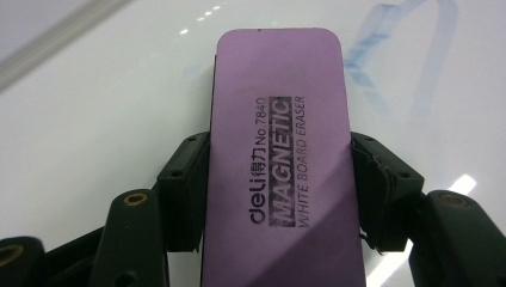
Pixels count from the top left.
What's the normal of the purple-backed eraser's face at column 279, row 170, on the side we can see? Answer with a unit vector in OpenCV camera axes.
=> [-0.04, -0.29, -0.96]
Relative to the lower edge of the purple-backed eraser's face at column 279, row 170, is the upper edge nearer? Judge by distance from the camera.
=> nope
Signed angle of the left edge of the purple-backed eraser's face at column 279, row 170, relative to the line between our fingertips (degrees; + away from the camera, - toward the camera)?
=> 2
